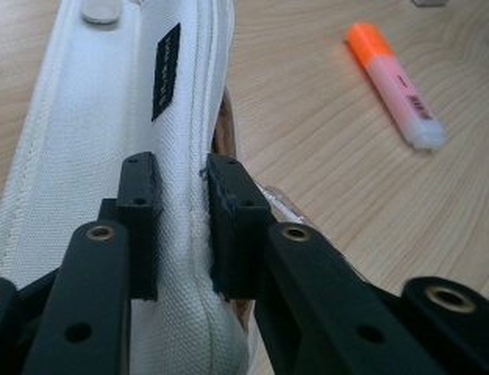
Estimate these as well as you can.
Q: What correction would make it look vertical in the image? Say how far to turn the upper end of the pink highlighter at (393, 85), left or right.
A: turn it 31° right
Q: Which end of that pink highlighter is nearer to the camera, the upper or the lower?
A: the lower end
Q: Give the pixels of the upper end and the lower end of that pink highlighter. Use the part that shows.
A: (355, 22) and (433, 149)
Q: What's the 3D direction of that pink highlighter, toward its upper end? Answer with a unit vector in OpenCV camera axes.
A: (-0.25, -0.88, 0.40)
